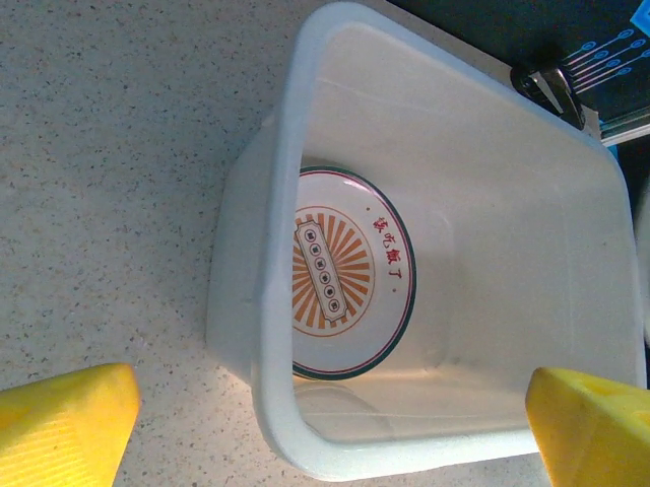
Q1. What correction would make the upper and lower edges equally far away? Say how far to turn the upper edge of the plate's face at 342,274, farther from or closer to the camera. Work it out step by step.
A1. Normal (right, down, forward): [0.49, -0.14, -0.86]
Result: Turn it 5 degrees closer to the camera

